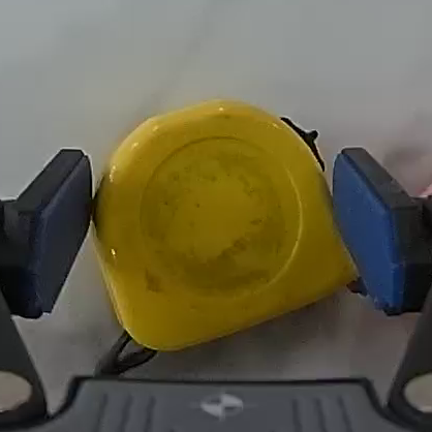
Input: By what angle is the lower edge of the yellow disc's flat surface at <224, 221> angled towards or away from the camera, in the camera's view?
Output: away by 8 deg
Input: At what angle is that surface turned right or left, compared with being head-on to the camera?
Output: right by 1 deg
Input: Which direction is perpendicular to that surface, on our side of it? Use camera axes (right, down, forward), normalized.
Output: x=0.00, y=0.12, z=-0.99
